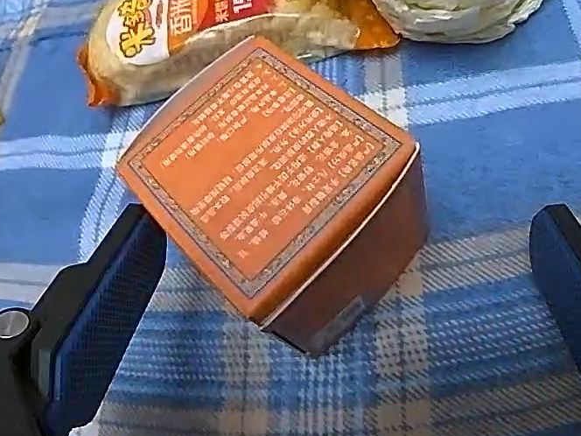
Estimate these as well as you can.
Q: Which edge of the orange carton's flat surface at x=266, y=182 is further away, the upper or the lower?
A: Upper
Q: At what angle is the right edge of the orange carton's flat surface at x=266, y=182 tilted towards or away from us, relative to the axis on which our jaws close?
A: Towards by 9 degrees
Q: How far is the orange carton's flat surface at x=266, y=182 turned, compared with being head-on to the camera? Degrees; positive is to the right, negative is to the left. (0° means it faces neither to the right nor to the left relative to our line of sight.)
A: -18
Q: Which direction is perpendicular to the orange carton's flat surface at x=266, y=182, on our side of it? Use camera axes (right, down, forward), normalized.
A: x=-0.25, y=-0.38, z=-0.89
